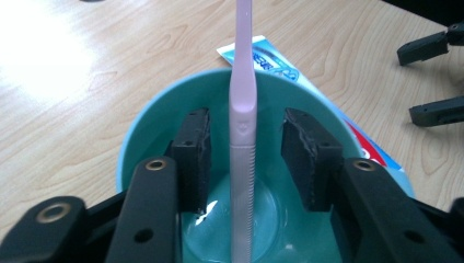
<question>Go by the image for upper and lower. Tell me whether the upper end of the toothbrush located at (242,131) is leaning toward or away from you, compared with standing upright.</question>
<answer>Away from me</answer>
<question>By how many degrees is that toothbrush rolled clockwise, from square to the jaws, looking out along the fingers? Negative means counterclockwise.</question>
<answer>0</answer>
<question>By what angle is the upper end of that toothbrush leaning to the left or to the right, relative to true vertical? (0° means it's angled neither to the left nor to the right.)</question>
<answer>15 degrees to the left</answer>
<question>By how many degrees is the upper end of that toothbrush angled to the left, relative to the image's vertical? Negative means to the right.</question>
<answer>-1</answer>
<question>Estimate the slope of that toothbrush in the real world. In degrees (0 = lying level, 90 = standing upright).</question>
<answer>51 degrees</answer>
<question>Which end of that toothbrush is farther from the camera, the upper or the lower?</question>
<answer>The lower end</answer>
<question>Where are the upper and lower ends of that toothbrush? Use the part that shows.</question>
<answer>(244,0) and (240,262)</answer>
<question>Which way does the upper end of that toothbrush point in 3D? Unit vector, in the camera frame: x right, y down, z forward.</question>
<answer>[0.00, -0.94, -0.35]</answer>
